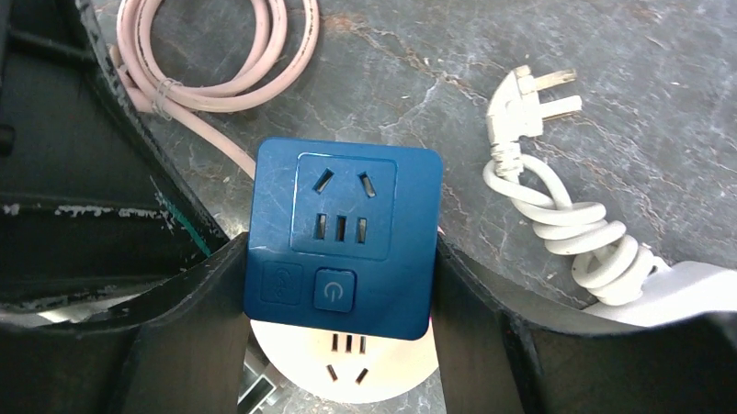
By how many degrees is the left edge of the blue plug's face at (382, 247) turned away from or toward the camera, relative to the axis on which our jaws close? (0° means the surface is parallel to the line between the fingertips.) Away by 5°
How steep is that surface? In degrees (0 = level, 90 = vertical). 3°
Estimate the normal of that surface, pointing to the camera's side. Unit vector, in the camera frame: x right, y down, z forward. (-0.03, -0.05, -1.00)
